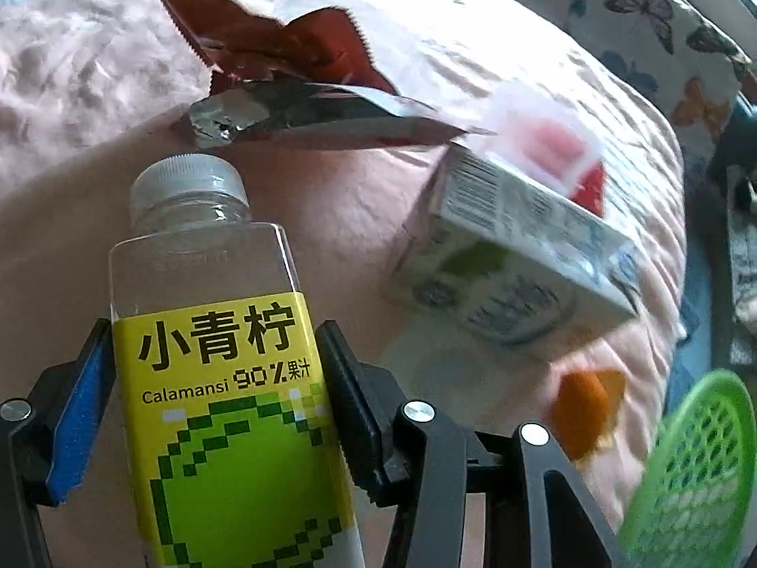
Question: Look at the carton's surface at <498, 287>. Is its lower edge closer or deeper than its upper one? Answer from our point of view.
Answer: deeper

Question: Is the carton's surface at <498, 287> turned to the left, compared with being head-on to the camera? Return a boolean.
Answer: true

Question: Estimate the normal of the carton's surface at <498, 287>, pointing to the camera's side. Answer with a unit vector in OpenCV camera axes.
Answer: (-0.26, 0.82, -0.52)

